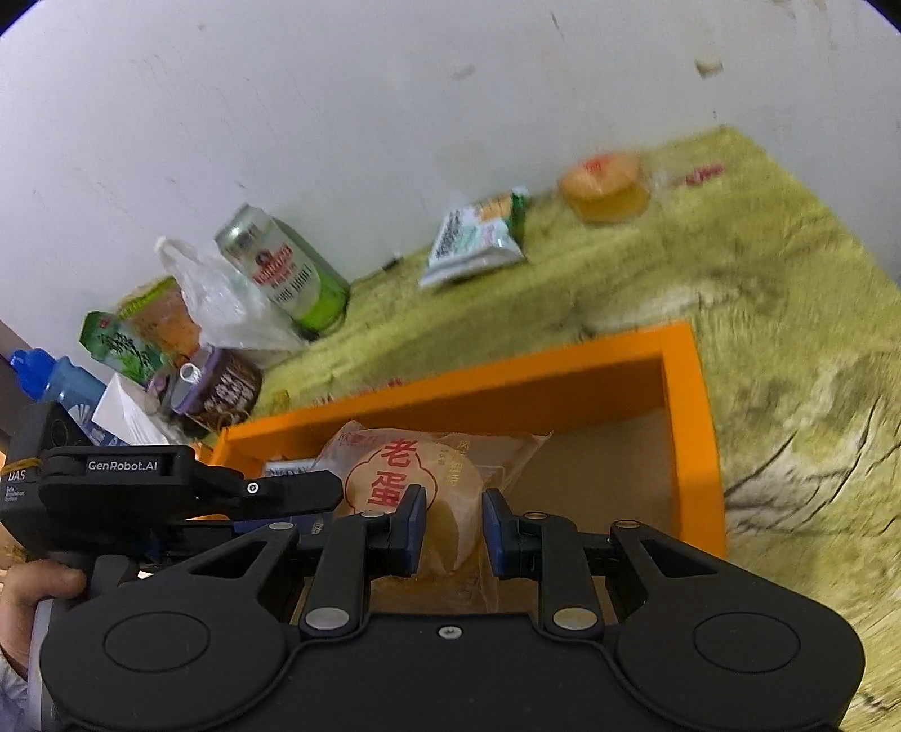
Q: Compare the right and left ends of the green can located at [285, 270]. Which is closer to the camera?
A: Left.
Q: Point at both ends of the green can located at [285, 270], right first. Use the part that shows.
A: [341, 322] and [230, 218]
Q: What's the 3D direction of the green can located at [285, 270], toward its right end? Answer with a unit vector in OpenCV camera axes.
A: [0.53, 0.56, 0.63]
